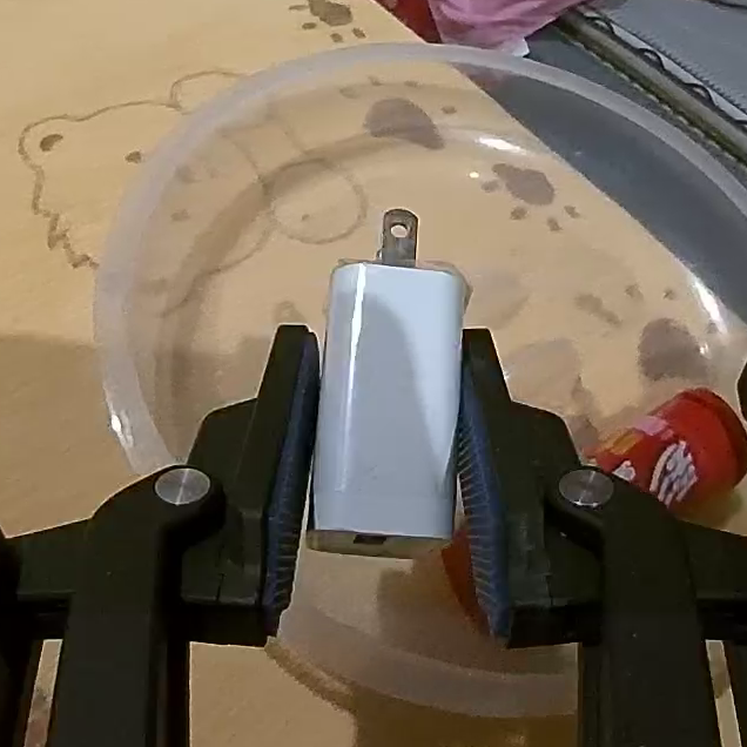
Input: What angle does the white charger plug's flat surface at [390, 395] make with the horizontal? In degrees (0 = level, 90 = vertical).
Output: 11 deg
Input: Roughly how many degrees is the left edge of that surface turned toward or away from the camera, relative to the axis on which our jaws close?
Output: 8 deg toward
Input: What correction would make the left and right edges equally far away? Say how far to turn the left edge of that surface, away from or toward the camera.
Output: turn it 10 deg away from the camera
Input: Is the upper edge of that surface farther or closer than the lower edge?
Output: farther
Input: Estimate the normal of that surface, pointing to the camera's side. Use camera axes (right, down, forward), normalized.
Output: (0.15, -0.33, -0.93)
